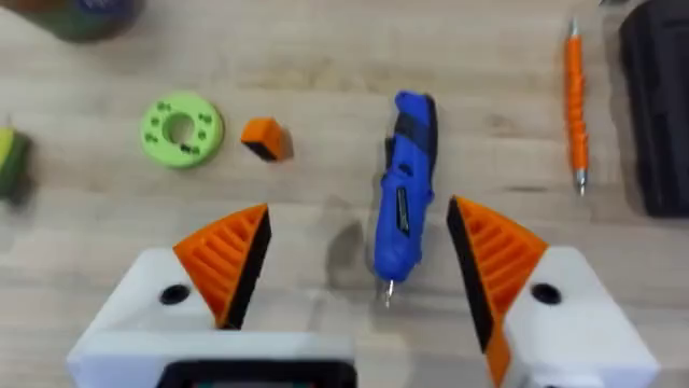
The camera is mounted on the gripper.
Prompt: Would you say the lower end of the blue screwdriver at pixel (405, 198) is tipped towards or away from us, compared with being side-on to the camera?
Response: Towards us.

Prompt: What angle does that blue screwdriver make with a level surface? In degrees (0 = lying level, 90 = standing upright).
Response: 3 degrees.

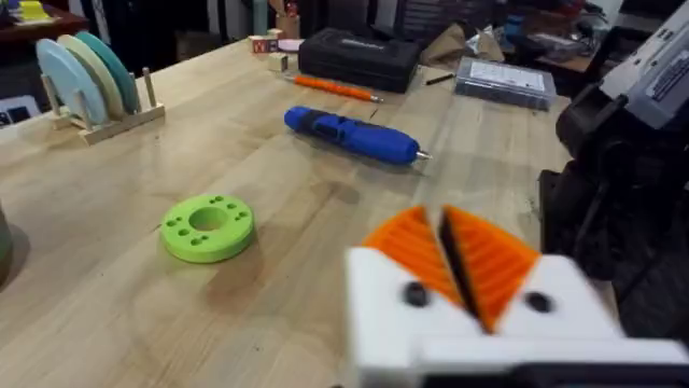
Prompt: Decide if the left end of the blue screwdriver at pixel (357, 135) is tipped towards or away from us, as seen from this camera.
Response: Away from us.

